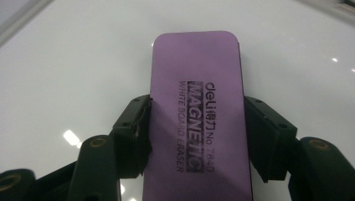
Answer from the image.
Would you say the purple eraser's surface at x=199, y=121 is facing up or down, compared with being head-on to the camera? Up
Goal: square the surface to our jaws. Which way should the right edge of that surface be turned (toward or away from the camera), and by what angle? Turn it away from the camera by 6 degrees
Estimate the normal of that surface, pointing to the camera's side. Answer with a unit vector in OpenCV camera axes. x=-0.10, y=-0.25, z=-0.96
